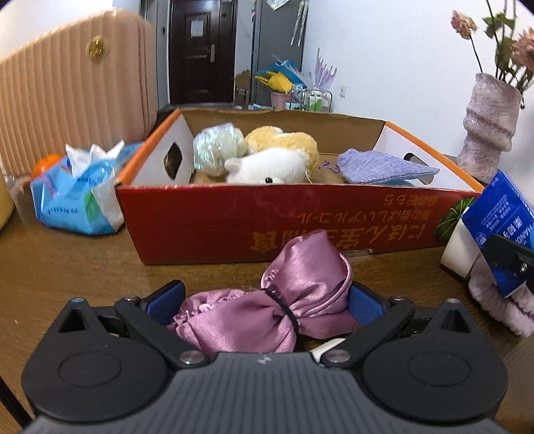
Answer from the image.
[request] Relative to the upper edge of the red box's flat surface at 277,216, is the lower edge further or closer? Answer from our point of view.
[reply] further
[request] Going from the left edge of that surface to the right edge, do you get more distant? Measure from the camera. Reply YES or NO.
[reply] YES
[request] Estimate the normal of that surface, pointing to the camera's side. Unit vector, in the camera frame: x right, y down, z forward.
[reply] [0.12, 0.63, -0.77]
